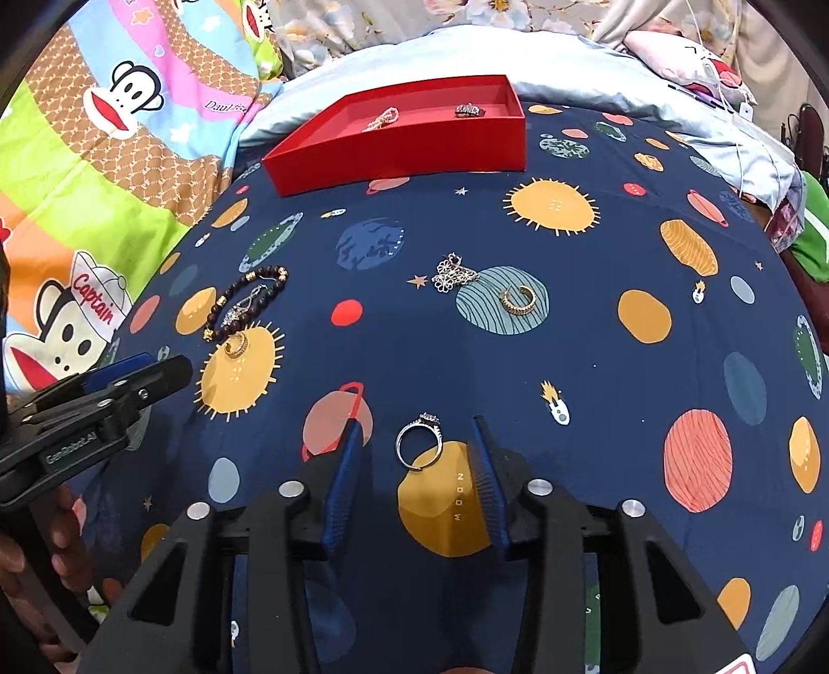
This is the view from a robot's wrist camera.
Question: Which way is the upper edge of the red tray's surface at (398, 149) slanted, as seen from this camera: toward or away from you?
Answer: Toward.

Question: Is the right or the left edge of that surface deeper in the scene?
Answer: Left.

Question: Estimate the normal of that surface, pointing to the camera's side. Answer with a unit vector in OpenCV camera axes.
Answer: [-0.16, 0.85, -0.50]

